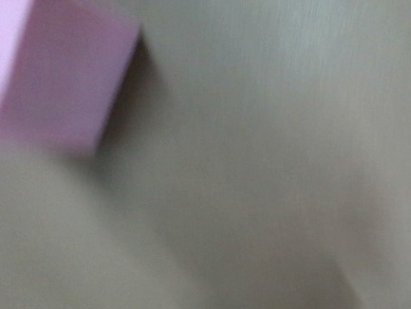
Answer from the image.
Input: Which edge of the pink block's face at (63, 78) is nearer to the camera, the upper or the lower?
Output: Upper.
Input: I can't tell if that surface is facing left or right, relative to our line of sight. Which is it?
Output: Right.
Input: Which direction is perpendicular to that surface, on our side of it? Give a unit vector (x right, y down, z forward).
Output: (0.83, 0.45, -0.34)
